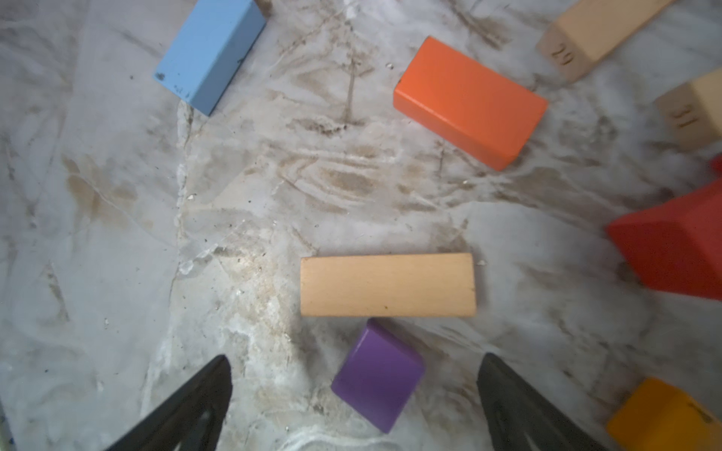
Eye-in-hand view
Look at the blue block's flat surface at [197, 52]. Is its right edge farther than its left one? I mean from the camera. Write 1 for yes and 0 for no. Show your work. Normal (right, down, forward): [-0.10, -0.07, -0.99]
Result: 0
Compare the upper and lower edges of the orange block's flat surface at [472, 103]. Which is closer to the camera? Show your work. Normal (right, down, forward): [-0.11, -0.09, -0.99]
Result: the lower edge
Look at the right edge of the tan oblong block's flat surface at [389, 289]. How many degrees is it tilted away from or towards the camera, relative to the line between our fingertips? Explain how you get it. Normal (right, down, forward): [-0.12, -0.07, -0.99]
Line between the fingertips: [1.00, 0.00, 0.03]
Result: 9° towards the camera
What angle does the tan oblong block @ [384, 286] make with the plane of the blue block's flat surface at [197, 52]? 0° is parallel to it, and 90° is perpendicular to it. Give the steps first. Ends: right [475, 286]; left [300, 286]
Axis, left to right (right, down, forward): [0.99, -0.03, -0.12]
Other normal: [-0.10, -0.07, -0.99]
Result: 1°
